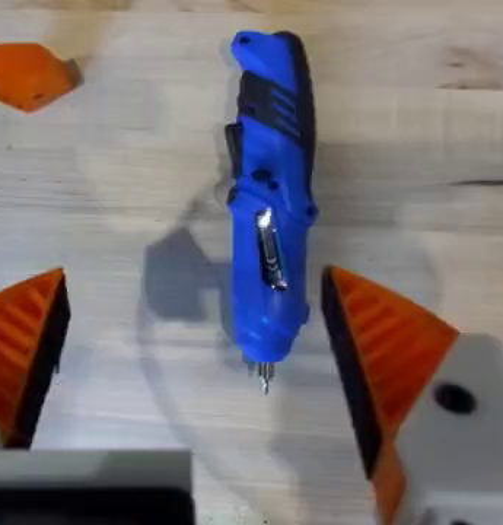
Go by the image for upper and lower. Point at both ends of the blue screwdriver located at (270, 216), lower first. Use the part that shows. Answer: (267, 393) and (274, 29)
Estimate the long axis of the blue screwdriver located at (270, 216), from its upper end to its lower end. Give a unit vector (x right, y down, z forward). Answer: [-0.02, 1.00, 0.06]
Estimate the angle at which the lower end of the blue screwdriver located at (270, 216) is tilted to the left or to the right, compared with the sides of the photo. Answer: 1° left
